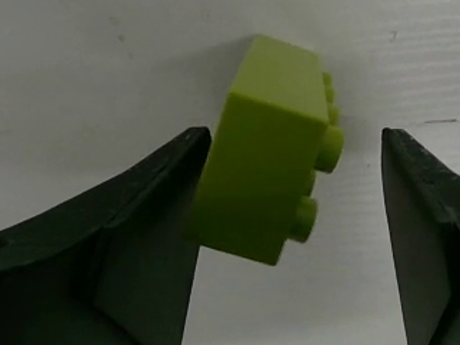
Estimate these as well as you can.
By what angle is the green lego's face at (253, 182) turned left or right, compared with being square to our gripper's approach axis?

Right by 2°.

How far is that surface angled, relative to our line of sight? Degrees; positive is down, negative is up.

19

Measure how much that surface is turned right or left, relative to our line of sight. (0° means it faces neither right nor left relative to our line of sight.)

Left by 5°.

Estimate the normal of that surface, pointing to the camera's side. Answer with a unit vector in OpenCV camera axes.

x=-0.13, y=0.31, z=-0.94

